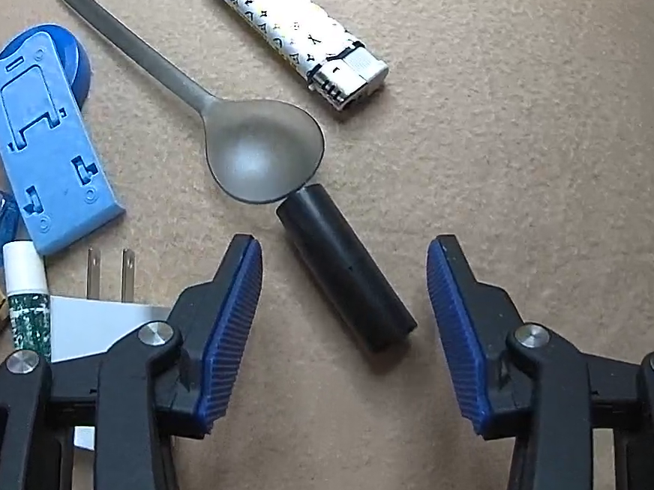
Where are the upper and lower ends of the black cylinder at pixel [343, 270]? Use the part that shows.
[293, 191] and [394, 347]
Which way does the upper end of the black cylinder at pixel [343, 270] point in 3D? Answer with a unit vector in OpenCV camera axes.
(-0.53, -0.84, 0.11)
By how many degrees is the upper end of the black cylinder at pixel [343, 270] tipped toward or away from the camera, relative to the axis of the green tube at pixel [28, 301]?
3° toward
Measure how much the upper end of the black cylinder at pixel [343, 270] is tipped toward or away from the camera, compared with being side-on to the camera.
3° away
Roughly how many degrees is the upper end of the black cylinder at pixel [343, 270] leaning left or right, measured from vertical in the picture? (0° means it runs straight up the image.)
33° left
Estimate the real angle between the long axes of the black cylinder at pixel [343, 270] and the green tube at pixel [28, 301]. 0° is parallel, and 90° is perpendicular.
15°
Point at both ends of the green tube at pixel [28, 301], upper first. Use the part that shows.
[20, 241] and [39, 361]
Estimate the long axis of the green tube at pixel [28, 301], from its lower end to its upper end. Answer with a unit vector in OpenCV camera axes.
(-0.29, -0.94, 0.16)
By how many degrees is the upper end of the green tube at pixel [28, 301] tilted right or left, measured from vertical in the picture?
9° left
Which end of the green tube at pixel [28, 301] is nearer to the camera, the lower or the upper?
lower
